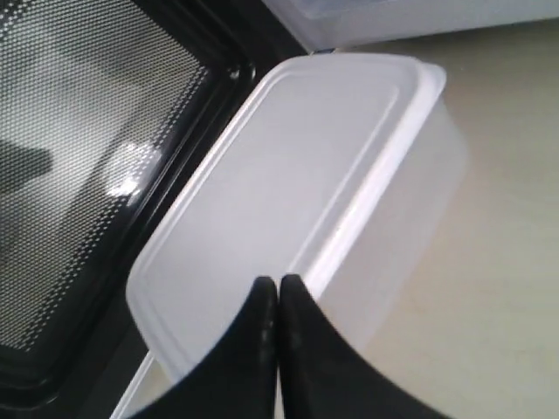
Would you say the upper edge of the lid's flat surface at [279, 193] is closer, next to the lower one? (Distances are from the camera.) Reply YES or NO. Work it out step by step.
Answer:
Normal (right, down, forward): [-0.61, -0.49, -0.62]
Result: NO
